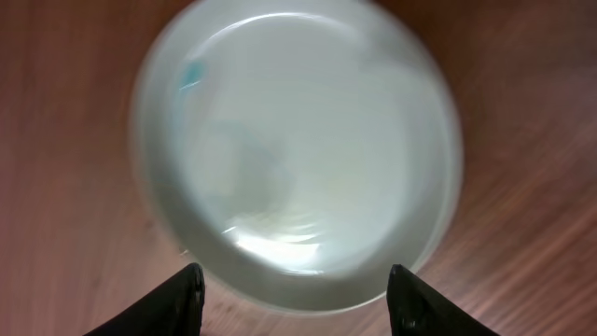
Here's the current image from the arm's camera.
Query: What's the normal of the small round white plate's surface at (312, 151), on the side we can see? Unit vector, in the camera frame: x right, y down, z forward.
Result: (-0.30, 0.29, -0.91)
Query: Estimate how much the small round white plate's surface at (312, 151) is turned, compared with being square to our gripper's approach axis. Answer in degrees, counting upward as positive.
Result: 7
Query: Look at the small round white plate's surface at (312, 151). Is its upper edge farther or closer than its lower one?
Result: Closer.
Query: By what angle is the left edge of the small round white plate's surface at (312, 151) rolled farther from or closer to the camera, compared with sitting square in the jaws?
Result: Farther from the camera by 18 degrees.
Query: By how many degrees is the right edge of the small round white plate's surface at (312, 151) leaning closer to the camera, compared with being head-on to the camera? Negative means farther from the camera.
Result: 16
